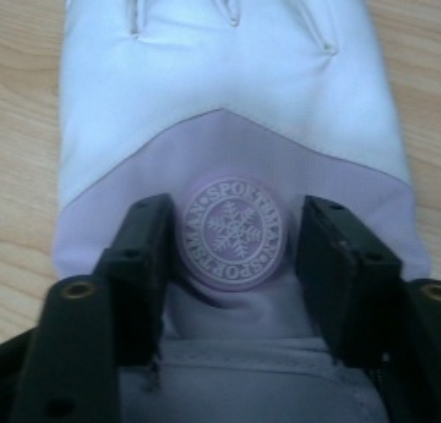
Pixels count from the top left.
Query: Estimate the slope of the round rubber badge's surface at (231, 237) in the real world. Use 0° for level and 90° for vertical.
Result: 17 degrees
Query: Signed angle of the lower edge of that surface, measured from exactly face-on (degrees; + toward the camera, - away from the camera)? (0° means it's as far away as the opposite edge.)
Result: 5
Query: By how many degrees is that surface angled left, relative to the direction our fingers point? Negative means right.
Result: 0
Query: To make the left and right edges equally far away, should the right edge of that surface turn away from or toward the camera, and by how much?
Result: turn it 6 degrees toward the camera
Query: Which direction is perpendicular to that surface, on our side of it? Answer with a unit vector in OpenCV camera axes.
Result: [0.07, -0.15, -0.99]
